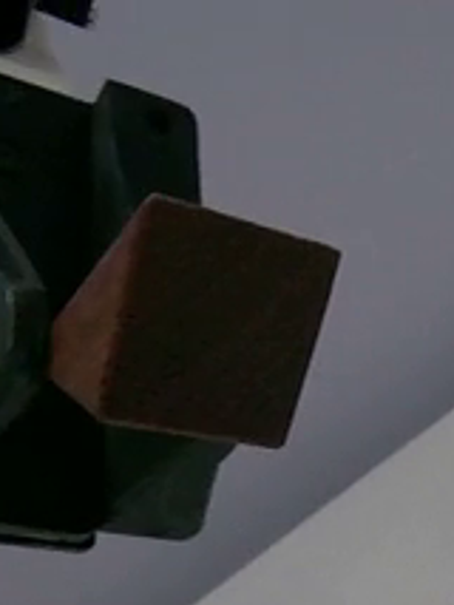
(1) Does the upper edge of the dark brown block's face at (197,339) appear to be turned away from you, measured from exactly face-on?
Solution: No.
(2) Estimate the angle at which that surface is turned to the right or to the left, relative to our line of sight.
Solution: Right by 16 deg.
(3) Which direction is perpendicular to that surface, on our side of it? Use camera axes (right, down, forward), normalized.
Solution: (0.29, 0.25, -0.92)
